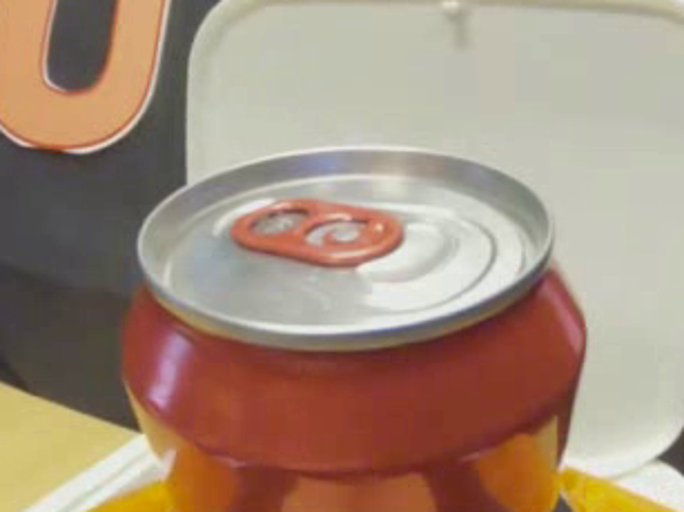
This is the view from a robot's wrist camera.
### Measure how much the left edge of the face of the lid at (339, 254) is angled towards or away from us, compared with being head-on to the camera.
Away from us by 7°

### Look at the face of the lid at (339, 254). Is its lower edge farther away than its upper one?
No

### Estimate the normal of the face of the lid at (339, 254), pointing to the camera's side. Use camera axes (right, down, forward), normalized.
[-0.07, -0.81, -0.58]

